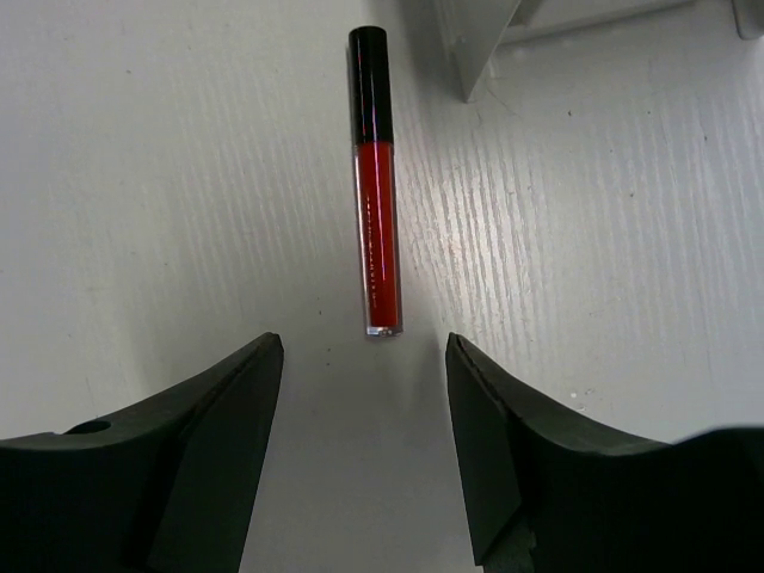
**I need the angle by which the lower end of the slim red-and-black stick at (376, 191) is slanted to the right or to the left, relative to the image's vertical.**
To the right by 3°.

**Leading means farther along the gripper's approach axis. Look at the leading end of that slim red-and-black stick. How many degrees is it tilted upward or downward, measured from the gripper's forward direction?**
Upward by 44°.

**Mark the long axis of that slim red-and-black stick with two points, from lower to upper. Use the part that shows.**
(384, 336) and (366, 26)

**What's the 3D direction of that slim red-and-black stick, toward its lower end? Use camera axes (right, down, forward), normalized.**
(0.06, 1.00, 0.06)

